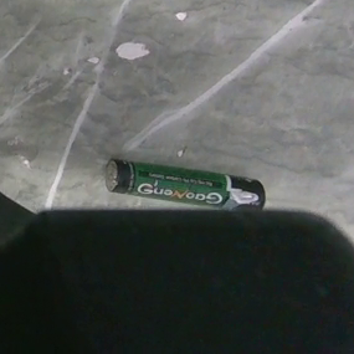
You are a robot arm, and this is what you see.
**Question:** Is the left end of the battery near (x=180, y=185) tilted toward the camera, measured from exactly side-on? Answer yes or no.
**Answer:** yes

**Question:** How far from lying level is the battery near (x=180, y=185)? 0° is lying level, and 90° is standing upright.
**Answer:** 2 degrees

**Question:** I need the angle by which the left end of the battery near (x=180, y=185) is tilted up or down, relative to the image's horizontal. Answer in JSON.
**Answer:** {"direction": "up", "degrees": 9}

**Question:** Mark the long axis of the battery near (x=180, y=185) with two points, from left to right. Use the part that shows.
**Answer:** (x=105, y=173) and (x=265, y=199)

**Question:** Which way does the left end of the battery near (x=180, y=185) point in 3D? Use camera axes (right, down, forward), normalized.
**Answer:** x=-0.90, y=-0.11, z=-0.42

